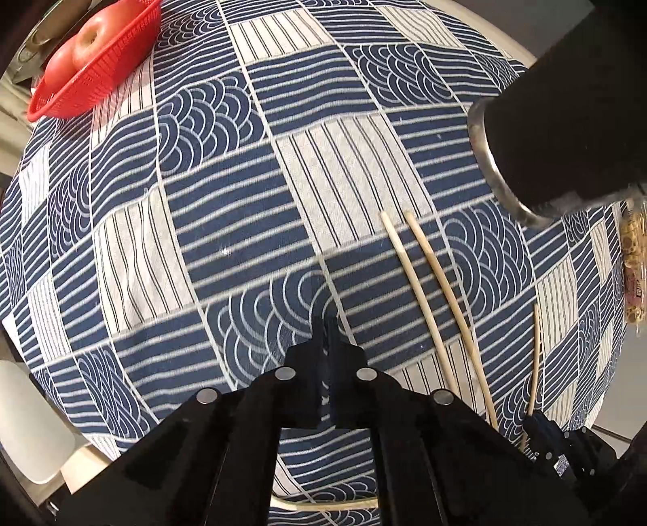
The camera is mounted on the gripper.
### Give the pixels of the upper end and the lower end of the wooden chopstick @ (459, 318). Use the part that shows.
(405, 210) and (496, 430)

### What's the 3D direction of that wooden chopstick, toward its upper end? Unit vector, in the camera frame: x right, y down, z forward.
[-0.51, -0.86, -0.03]

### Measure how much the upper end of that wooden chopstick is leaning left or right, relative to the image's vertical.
Left by 22°.

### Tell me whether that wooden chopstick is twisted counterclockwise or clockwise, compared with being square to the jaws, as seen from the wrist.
Counterclockwise.

